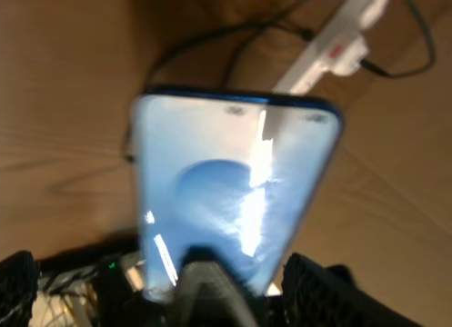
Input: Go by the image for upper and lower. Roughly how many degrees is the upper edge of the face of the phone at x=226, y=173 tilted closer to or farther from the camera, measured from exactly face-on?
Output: Closer by 38 deg.
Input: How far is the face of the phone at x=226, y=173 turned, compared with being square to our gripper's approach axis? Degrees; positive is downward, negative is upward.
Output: 11
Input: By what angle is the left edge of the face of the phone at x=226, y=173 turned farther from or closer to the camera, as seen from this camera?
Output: Farther by 3 deg.
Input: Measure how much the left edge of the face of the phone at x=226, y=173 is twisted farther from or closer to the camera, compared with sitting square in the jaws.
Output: Farther by 11 deg.
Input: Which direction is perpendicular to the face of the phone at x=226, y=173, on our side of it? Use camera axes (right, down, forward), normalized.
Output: x=-0.04, y=0.59, z=-0.80
